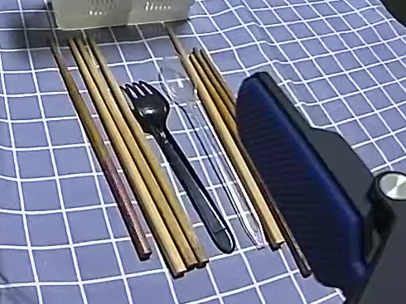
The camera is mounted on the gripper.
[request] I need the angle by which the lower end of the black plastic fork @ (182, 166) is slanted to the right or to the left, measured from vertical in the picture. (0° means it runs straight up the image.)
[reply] 29° to the right.
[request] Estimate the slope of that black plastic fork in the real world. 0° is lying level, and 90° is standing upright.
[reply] 1°.
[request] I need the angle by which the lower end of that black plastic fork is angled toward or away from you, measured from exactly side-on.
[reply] 27° toward me.
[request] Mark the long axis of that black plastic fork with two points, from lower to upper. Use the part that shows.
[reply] (230, 252) and (132, 80)
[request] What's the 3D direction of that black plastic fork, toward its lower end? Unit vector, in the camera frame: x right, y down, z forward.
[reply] x=0.47, y=0.76, z=-0.44
